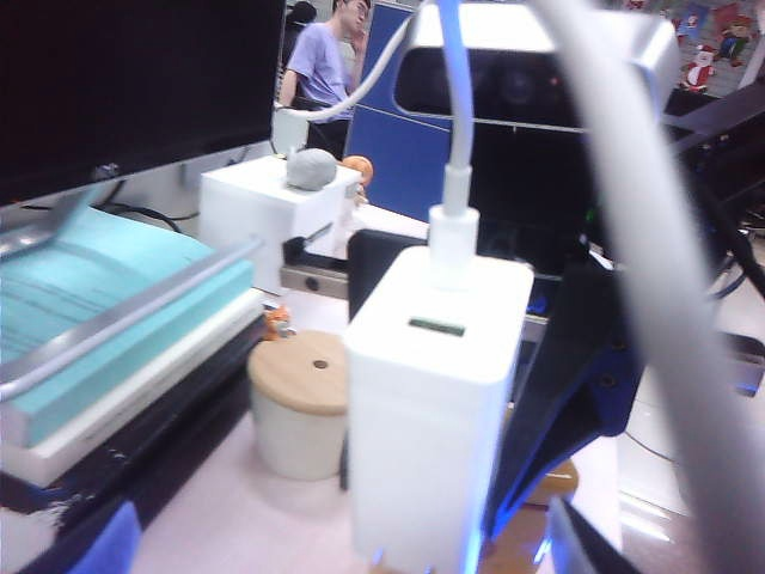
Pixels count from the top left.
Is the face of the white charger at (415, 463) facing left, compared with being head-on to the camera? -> yep
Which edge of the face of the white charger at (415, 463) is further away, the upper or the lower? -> lower
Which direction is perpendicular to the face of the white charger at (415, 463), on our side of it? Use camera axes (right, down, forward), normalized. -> (-0.33, 0.52, -0.79)
